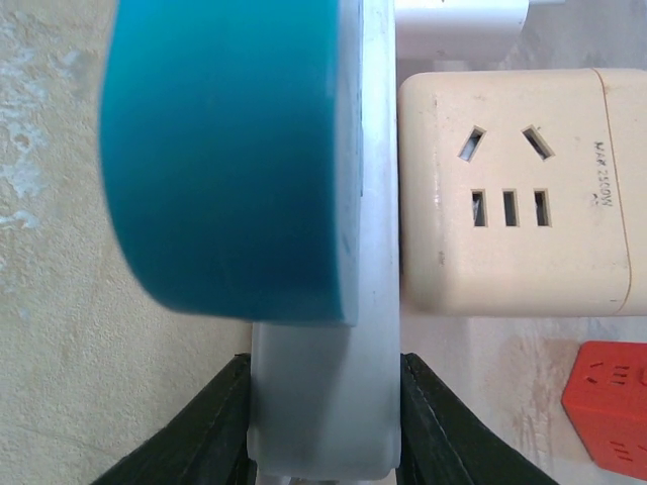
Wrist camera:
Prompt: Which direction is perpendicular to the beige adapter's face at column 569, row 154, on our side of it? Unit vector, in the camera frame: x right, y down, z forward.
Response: (-0.02, -0.16, -0.99)

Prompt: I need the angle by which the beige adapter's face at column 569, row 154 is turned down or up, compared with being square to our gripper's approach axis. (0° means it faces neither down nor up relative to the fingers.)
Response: 36 degrees up

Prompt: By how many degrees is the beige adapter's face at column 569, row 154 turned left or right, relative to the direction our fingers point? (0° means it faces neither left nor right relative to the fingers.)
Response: 1 degree left

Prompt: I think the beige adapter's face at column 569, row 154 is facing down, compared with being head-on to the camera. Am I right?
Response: no

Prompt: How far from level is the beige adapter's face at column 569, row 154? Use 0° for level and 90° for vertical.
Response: 36 degrees

